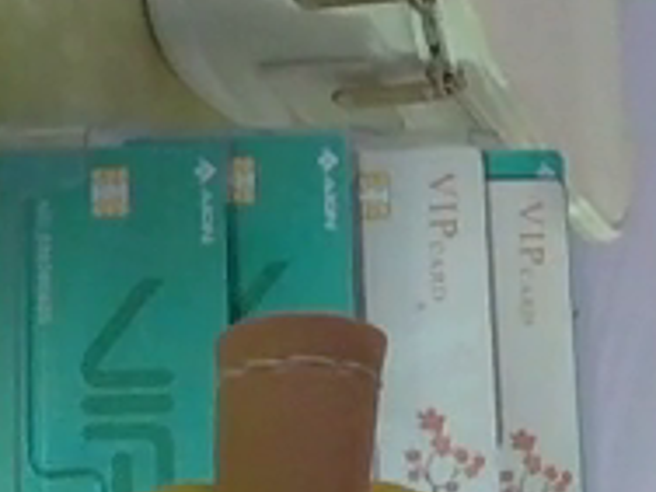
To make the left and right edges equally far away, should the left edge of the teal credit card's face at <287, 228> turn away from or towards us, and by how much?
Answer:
Turn it 7° away from us
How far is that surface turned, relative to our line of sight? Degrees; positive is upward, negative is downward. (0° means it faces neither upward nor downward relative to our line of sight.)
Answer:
3
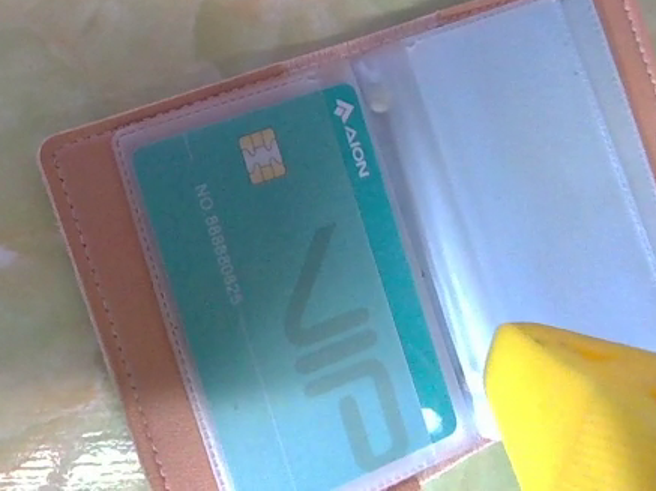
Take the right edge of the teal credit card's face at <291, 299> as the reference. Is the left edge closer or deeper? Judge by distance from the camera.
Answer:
Closer
